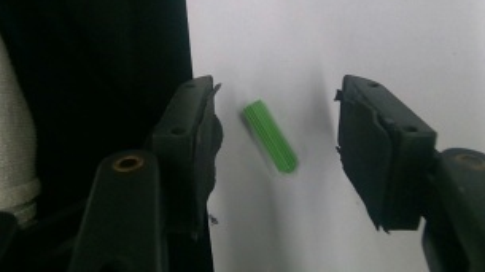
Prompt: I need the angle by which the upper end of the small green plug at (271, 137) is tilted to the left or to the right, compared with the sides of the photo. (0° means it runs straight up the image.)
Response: 31° to the left.

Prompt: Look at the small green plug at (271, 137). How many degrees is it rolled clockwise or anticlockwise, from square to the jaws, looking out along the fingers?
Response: 33° anticlockwise.

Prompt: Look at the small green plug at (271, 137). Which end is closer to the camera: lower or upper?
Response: The upper end.

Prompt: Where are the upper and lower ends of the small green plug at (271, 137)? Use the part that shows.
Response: (251, 103) and (292, 171)

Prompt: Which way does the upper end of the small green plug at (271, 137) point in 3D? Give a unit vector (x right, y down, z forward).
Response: (-0.52, -0.85, -0.11)

